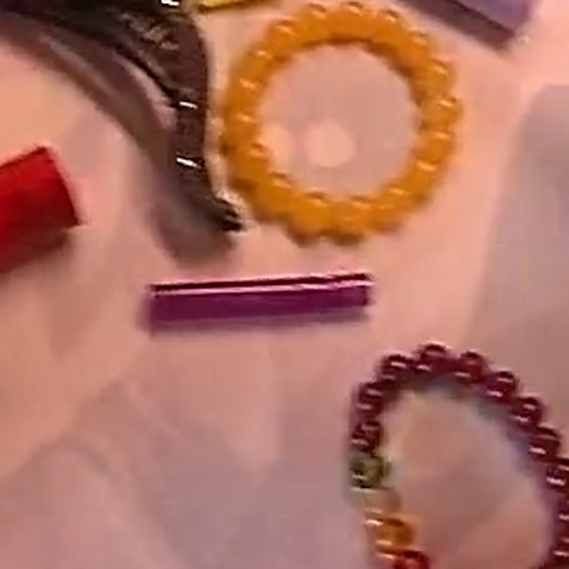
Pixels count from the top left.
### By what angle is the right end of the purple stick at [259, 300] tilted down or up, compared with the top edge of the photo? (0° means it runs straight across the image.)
up by 3°

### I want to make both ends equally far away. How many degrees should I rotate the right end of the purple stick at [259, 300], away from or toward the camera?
turn it toward the camera by 6°

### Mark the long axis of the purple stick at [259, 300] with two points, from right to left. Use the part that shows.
[372, 292] and [145, 304]

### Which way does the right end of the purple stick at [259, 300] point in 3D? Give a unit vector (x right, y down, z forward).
x=0.99, y=-0.05, z=0.13

